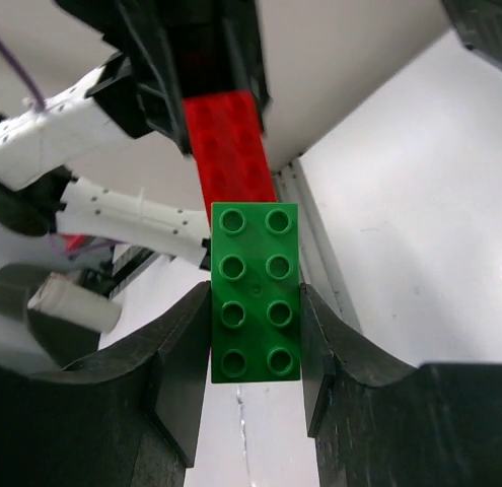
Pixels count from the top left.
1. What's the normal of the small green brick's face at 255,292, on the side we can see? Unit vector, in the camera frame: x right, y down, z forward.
[0.00, -0.14, -0.99]
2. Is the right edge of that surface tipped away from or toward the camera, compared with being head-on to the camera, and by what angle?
1° away from the camera
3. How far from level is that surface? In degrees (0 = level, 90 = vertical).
52°
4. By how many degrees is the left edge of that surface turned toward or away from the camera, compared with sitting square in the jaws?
3° toward the camera
